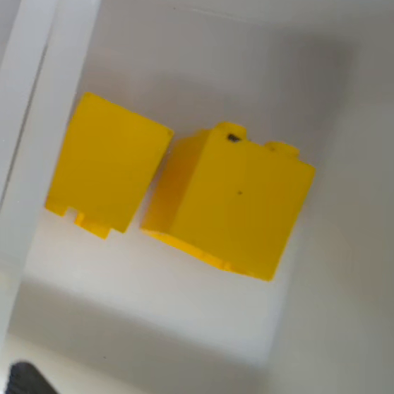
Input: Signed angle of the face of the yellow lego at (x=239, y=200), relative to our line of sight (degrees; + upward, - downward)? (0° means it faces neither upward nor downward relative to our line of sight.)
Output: 1
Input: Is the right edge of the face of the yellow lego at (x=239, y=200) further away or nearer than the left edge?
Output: further away
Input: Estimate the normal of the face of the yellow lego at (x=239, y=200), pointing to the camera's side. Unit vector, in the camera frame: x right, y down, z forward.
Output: (0.36, -0.02, -0.93)
